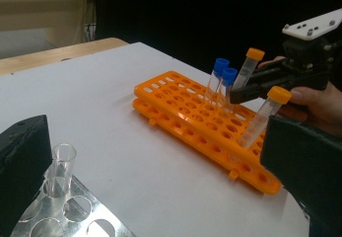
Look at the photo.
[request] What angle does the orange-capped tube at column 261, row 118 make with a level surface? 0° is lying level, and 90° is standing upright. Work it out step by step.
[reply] Ends: lower column 241, row 146; upper column 283, row 88
Axis, upper to lower (right, down, forward): (-0.31, 0.77, 0.56)
Up: (0.29, -0.77, -0.57)
Result: 89°
